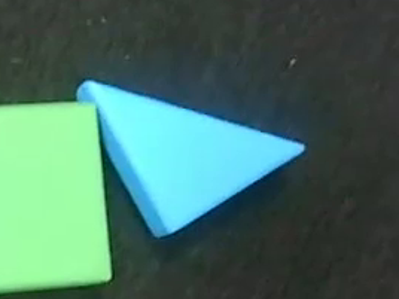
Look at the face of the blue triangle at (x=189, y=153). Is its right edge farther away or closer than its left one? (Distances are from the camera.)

farther away

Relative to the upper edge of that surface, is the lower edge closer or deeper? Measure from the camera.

closer

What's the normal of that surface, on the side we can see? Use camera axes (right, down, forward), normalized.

[0.44, -0.28, -0.85]

